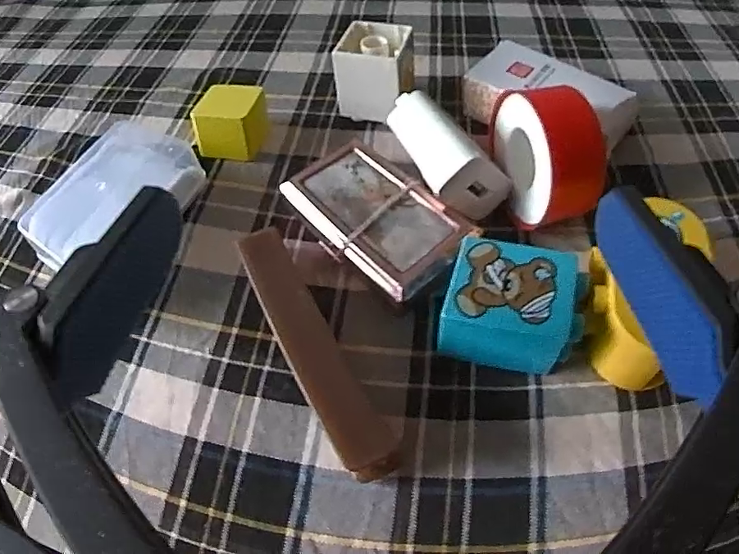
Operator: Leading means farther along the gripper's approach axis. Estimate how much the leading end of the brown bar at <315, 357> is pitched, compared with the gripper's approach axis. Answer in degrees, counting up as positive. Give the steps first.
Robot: Ends: upper <252, 233>; lower <386, 474>
Axis, lower to upper (right, down, forward): x=-0.47, y=-0.72, z=0.52
Fingers: x=0.02, y=-0.66, z=0.75
Result: 13
